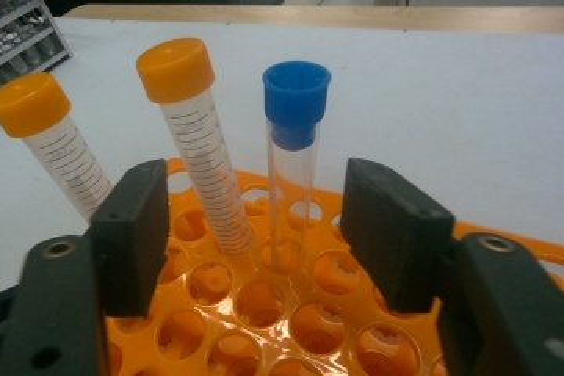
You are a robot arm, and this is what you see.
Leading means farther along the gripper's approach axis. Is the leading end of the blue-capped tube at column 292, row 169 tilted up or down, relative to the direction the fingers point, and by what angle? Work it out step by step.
Ends: lower column 288, row 274; upper column 296, row 61
Axis, upper to lower (right, down, forward): (0.00, 0.67, 0.74)
Fingers: (-0.14, -0.31, 0.94)
Result: Down by 60 degrees.
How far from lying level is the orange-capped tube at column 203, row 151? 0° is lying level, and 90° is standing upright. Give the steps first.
Ends: upper column 165, row 42; lower column 239, row 252
Axis, lower to upper (right, down, forward): (-0.12, -0.71, -0.70)
Up: (-0.08, -0.66, -0.75)
Result: 85 degrees.
